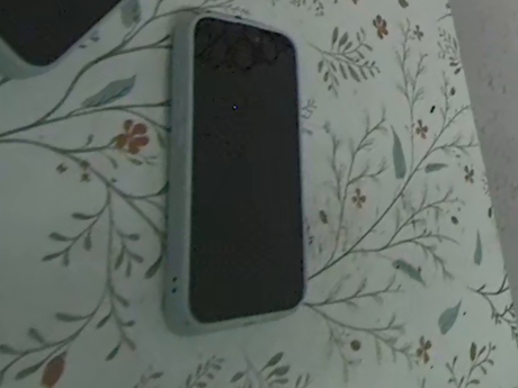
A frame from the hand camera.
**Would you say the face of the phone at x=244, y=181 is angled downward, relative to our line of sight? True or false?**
false

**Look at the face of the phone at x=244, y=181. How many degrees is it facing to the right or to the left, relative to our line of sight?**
51 degrees right

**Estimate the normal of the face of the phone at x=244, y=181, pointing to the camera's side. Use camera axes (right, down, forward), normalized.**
x=0.76, y=-0.26, z=-0.60

